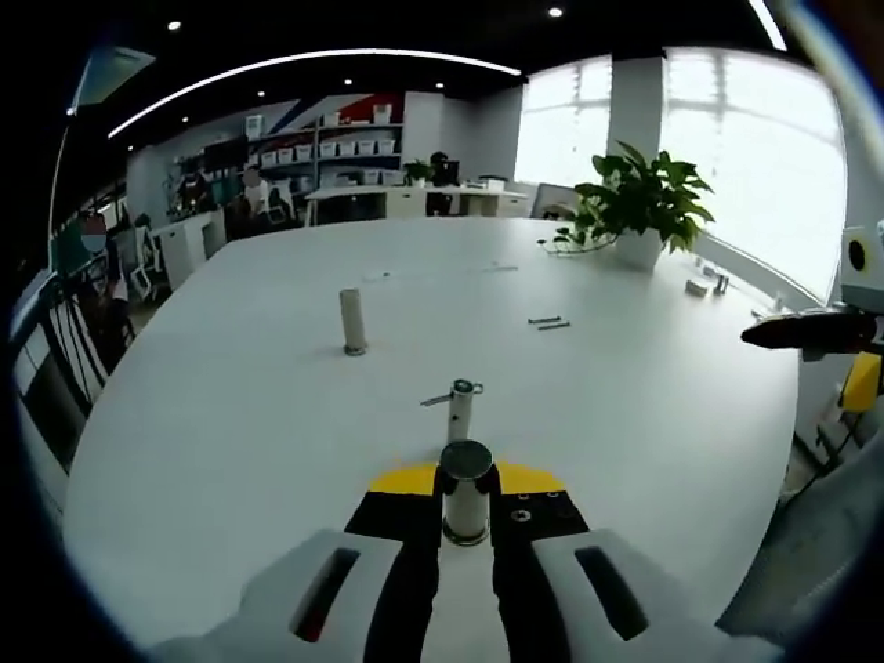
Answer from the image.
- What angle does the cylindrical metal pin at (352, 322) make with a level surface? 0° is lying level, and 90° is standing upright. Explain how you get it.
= Ends: lower (357, 355); upper (349, 289)
Axis, upper to lower (right, down, forward): (-0.02, 0.88, 0.48)
Up: (0.04, -0.85, -0.52)
Result: 87°
